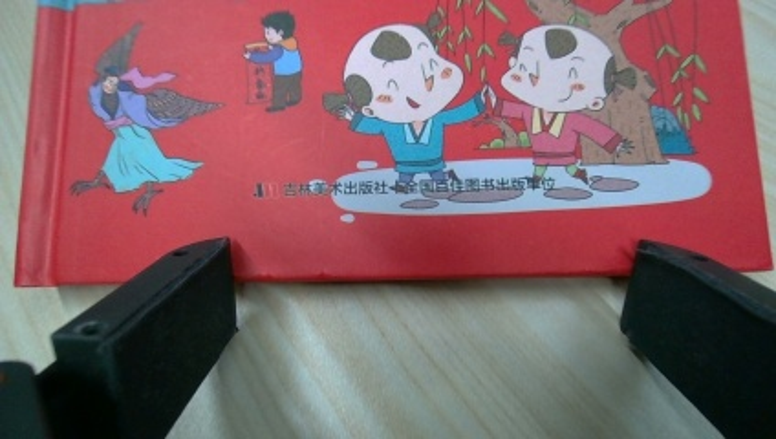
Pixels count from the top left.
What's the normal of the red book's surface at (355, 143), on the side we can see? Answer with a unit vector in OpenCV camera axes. [-0.04, -0.23, -0.97]
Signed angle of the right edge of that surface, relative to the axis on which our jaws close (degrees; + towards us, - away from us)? 3
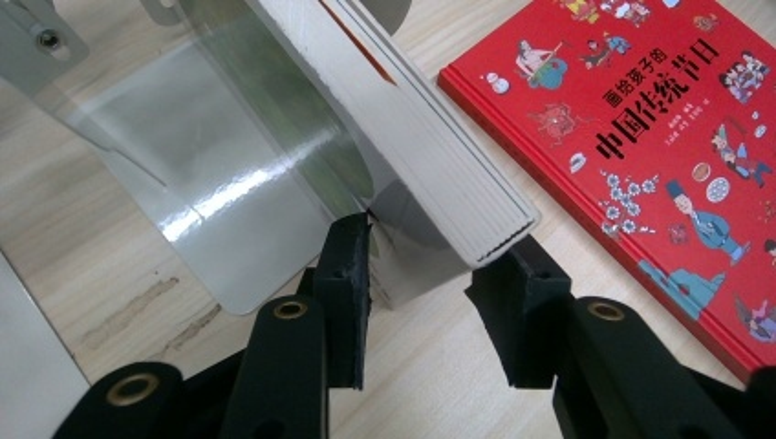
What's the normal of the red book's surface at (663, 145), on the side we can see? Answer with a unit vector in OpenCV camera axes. [0.09, -0.27, -0.96]
